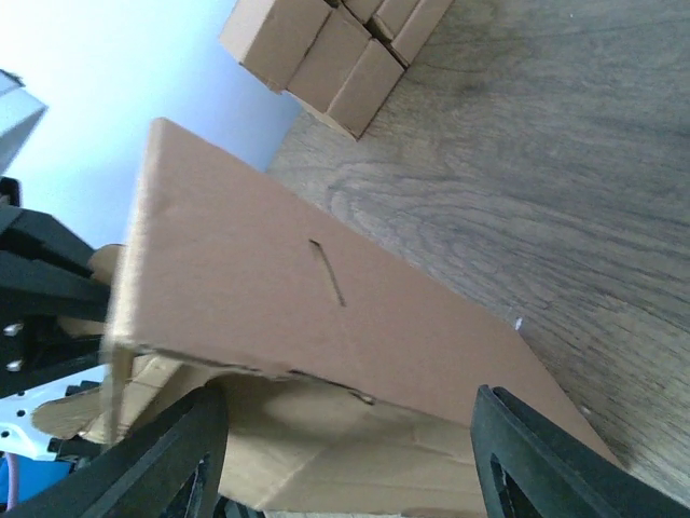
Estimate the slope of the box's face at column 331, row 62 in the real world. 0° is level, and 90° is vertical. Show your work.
Normal (right, down, forward): x=0.37, y=0.48, z=-0.79
Up: x=-0.72, y=-0.37, z=-0.59
Result: 89°.
